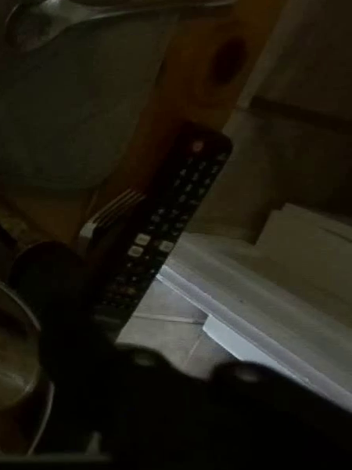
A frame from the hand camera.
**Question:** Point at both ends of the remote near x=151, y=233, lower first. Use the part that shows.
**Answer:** x=95, y=327 and x=213, y=130

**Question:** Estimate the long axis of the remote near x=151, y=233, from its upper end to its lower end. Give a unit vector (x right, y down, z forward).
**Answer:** [-0.47, 0.87, 0.14]

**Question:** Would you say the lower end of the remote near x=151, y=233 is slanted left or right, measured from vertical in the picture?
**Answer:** Left

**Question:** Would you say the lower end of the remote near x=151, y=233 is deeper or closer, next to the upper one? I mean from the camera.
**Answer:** Deeper

